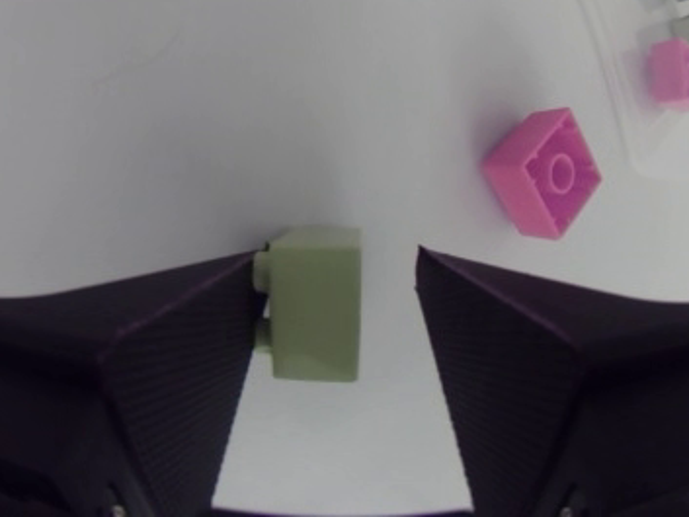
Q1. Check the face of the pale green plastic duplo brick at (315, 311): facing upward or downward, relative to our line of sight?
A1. down

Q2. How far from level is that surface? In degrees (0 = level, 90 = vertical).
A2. 18°

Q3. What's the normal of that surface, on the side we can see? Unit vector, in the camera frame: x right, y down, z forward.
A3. (0.07, 0.24, -0.97)

